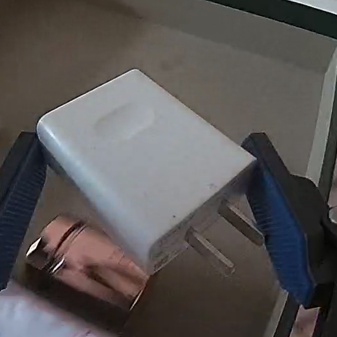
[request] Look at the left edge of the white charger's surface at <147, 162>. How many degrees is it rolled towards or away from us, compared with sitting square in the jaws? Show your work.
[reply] Normal (right, down, forward): (0.02, -0.52, -0.85)
Line between the fingertips: (1.00, -0.01, 0.07)
Result: away from us by 2 deg
